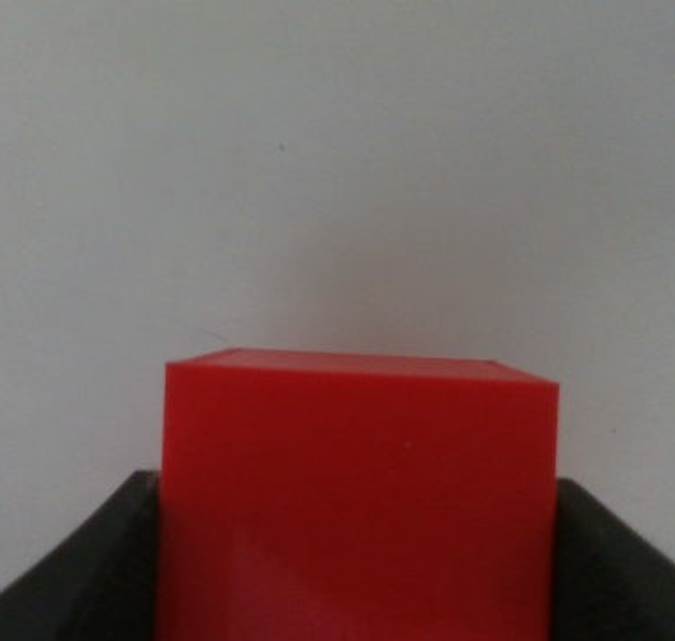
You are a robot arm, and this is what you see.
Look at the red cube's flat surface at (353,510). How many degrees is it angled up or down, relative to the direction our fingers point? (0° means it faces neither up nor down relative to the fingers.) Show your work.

Normal (right, down, forward): (-0.01, -0.05, -1.00)
Fingers: (-0.04, -0.35, 0.94)
Result: 23 degrees up

